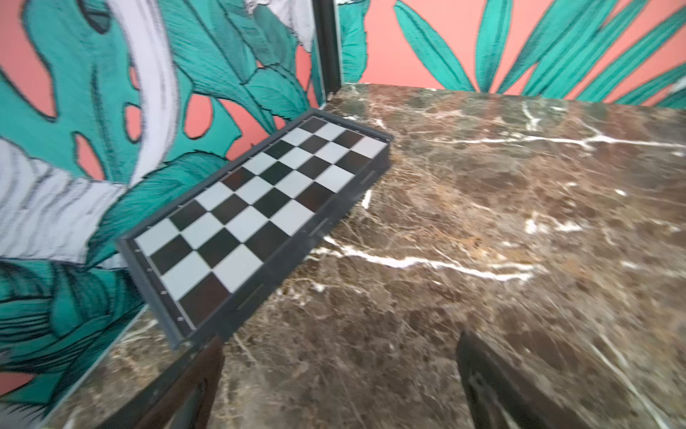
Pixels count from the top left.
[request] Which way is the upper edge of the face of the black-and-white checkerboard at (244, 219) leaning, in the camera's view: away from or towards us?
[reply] away
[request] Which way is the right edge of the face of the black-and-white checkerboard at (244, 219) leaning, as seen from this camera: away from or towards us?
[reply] towards
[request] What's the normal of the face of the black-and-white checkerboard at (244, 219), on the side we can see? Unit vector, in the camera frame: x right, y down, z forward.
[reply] x=-0.09, y=-0.65, z=-0.76
